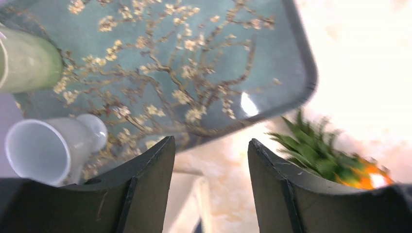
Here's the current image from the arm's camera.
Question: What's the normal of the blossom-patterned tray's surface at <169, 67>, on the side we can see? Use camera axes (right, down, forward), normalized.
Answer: (-0.11, 0.17, -0.98)

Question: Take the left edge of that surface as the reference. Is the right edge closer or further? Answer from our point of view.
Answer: closer

